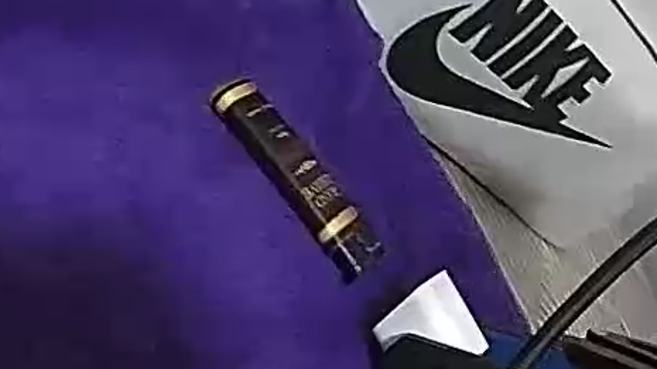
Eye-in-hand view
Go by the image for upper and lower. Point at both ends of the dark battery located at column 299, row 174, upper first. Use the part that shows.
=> column 224, row 83 and column 369, row 269
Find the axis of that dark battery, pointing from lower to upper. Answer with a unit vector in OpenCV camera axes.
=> [-0.65, -0.75, 0.10]
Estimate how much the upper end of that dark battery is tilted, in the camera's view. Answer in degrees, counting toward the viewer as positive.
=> -7
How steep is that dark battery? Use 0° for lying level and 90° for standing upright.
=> 1 degree
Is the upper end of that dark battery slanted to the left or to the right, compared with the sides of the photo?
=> left
